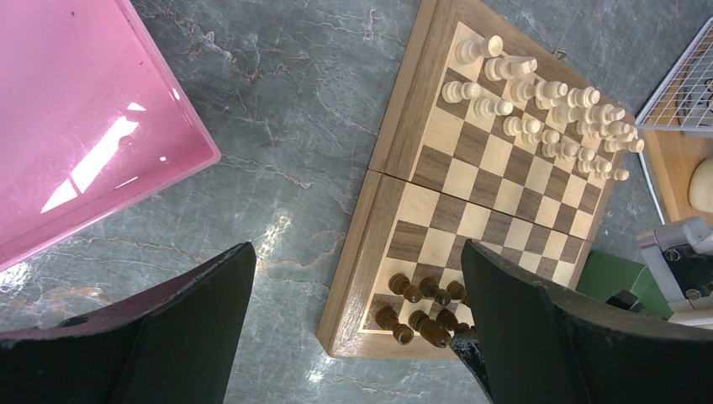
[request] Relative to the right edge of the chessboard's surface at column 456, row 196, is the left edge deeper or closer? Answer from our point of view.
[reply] closer
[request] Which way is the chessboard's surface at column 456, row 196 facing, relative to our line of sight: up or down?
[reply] down
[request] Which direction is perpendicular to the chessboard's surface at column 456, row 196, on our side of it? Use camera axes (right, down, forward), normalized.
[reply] (0.44, 0.21, -0.87)
